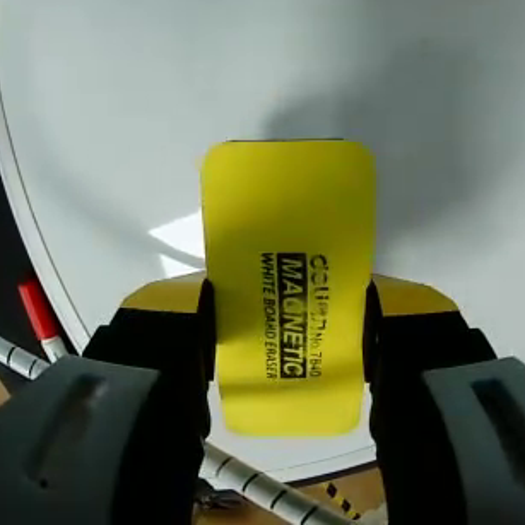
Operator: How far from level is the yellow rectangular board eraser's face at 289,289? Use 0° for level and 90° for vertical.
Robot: 4 degrees
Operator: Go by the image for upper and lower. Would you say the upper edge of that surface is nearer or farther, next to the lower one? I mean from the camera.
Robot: nearer
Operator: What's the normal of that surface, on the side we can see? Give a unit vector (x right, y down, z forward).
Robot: (-0.06, 0.27, -0.96)
